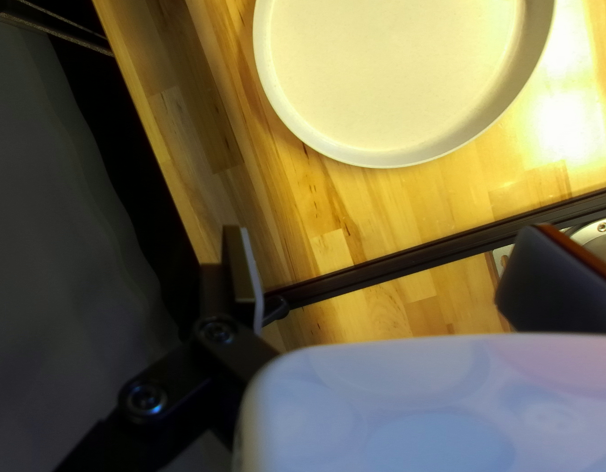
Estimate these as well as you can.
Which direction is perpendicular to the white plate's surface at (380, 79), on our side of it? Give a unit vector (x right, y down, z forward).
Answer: [0.10, 0.25, -0.96]
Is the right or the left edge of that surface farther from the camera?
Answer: The right edge.
